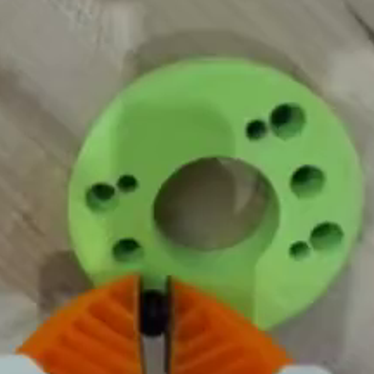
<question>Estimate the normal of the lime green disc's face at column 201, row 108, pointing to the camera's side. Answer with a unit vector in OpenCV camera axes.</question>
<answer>[0.07, 0.29, -0.95]</answer>
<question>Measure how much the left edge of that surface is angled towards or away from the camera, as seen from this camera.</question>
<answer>5 degrees towards</answer>
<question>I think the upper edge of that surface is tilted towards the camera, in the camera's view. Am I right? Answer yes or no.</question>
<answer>yes</answer>
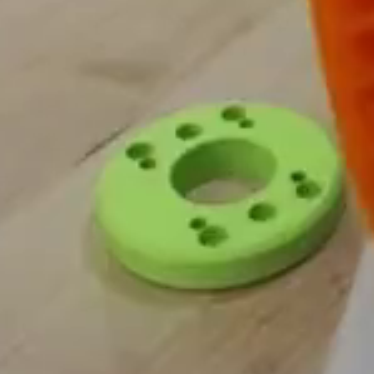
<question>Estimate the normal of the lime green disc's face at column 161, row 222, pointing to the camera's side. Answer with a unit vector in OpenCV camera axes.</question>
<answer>[-0.15, -0.72, -0.68]</answer>
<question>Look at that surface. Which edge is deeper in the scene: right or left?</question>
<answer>left</answer>
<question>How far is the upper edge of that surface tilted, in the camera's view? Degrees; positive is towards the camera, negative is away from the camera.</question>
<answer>-45</answer>
